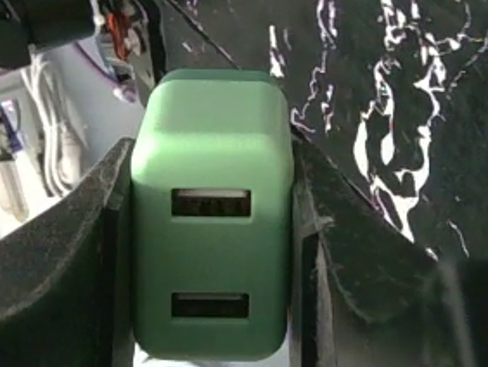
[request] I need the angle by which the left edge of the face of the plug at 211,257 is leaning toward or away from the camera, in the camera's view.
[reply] away by 5 deg
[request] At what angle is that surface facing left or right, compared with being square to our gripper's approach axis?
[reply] left by 3 deg
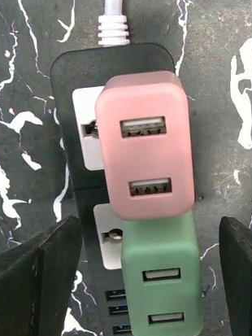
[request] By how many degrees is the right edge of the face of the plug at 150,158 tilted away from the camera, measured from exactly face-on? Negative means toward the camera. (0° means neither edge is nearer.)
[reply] 0
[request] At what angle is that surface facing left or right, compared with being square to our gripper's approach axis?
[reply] right by 2 deg
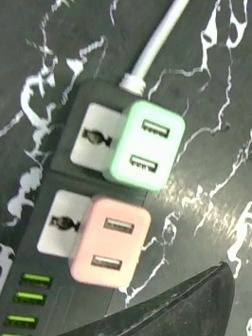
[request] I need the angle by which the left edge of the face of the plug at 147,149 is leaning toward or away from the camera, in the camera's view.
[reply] toward by 9 deg
